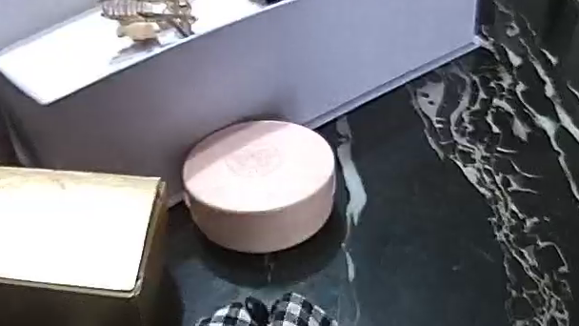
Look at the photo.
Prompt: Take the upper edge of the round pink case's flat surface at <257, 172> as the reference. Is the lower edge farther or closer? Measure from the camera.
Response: closer

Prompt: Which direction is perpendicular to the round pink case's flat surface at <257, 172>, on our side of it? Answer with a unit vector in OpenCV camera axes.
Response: [-0.05, -0.79, -0.61]

